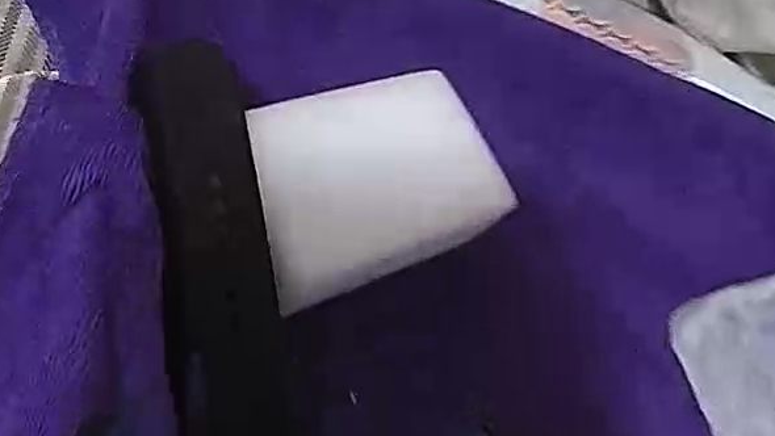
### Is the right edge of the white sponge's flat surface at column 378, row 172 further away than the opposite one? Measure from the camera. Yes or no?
Yes.

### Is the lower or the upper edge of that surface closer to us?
The lower edge.

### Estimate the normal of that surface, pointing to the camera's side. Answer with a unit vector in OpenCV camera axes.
x=0.49, y=-0.39, z=-0.78

